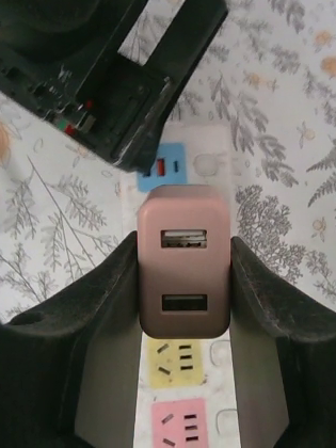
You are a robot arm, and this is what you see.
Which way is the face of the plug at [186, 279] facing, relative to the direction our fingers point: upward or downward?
Up
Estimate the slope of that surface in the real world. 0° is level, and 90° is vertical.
17 degrees
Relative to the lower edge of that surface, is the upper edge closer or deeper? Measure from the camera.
Closer
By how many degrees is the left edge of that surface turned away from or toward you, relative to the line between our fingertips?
3 degrees toward
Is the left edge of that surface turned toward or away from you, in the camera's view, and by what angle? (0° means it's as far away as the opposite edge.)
2 degrees toward
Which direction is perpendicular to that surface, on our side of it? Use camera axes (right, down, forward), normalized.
x=-0.01, y=0.17, z=-0.99
